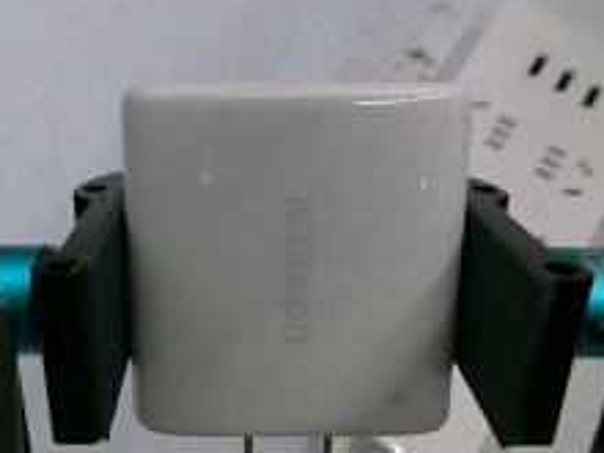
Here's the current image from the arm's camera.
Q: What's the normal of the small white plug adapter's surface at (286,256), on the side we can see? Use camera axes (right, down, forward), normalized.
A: x=0.08, y=0.23, z=-0.97
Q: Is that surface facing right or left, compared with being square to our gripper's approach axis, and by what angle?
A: 2° left
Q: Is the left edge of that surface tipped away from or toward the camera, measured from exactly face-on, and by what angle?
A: 3° toward the camera
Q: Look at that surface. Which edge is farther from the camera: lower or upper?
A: the lower edge
